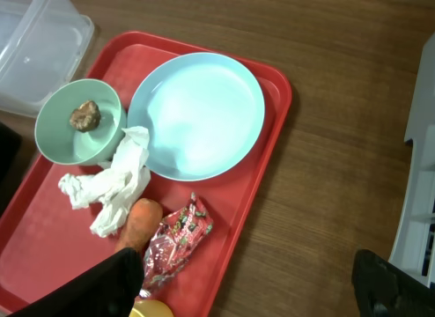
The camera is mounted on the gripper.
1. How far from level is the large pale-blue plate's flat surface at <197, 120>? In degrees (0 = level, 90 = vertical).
2 deg
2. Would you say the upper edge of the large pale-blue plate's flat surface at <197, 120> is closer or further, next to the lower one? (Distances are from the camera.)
further
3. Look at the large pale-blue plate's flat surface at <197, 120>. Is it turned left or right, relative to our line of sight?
left
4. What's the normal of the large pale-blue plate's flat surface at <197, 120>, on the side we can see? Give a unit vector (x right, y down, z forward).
[-0.22, -0.28, -0.93]
